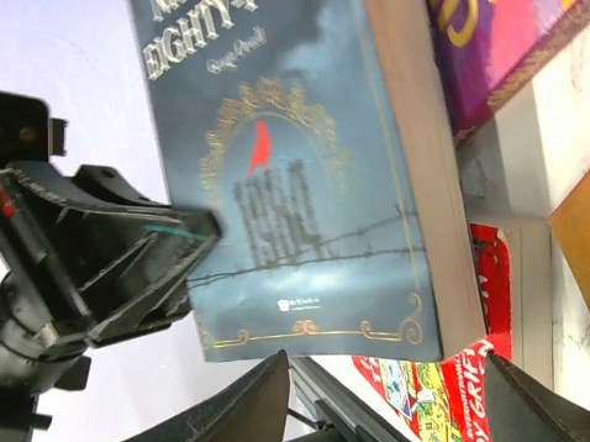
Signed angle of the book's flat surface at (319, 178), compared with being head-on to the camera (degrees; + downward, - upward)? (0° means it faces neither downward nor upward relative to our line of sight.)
5

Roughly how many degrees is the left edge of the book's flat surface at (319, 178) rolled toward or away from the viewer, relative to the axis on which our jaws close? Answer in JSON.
{"direction": "away", "degrees": 38}

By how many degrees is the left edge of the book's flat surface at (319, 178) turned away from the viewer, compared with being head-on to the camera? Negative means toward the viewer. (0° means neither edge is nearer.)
46

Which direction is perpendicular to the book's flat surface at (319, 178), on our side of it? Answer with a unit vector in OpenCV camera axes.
[-0.75, 0.13, -0.65]

